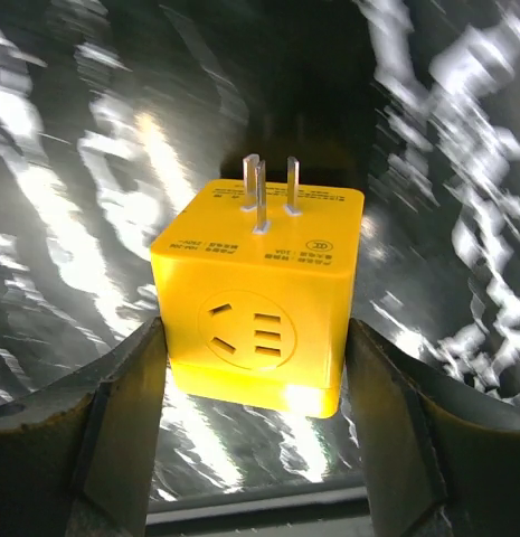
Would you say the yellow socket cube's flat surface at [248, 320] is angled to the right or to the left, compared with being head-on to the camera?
Left.
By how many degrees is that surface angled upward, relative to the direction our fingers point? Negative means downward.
20
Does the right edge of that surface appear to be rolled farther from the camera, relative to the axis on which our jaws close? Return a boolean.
False
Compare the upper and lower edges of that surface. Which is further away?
Lower.
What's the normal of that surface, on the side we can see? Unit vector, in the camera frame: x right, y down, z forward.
x=-0.25, y=0.48, z=-0.84
